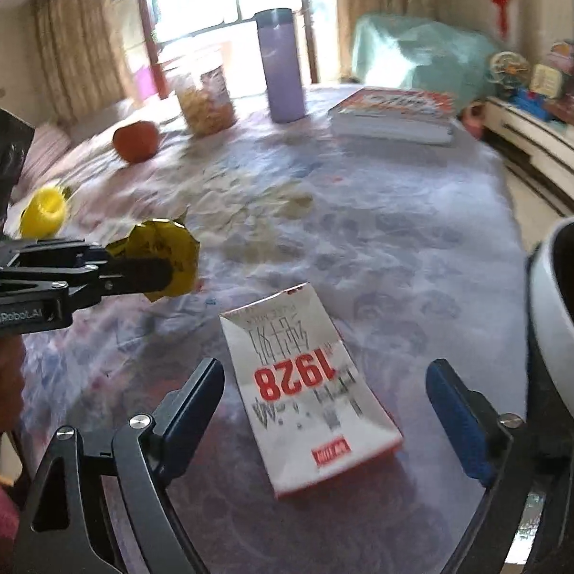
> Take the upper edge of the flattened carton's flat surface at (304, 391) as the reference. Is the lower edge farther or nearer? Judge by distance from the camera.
nearer
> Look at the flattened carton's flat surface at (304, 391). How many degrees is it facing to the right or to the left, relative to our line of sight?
9° to the left
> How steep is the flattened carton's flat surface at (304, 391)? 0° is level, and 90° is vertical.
1°
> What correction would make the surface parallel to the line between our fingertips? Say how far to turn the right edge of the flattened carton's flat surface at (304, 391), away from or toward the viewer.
turn it 6° away from the viewer
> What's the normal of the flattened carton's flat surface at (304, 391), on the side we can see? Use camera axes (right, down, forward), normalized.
[-0.19, -0.63, -0.75]
